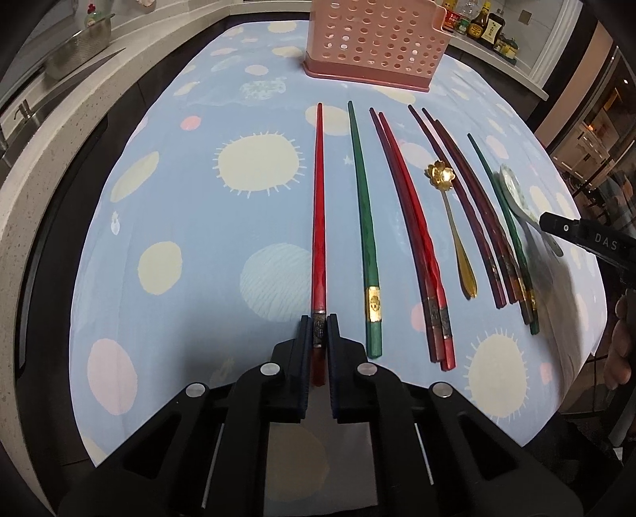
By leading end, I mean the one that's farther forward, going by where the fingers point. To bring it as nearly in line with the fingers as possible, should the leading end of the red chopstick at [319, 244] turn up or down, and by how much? turn it down by 50°
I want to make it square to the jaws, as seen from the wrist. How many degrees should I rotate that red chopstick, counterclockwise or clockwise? 0°
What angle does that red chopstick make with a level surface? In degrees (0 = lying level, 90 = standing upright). 1°
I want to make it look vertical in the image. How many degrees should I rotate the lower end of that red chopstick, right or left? 0°
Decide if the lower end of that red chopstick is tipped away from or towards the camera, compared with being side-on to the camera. towards
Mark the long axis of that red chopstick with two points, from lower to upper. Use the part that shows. [318, 385] and [319, 103]
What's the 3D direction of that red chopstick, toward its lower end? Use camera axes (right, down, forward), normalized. x=-0.01, y=0.91, z=-0.42
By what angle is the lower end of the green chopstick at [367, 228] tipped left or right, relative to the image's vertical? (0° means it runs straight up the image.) right by 6°
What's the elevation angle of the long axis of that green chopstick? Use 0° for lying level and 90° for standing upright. 1°
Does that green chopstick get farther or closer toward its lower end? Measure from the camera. closer
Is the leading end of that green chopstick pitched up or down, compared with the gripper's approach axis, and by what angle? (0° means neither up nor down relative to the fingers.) up by 50°
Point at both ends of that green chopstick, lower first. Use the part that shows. [375, 358] and [349, 100]
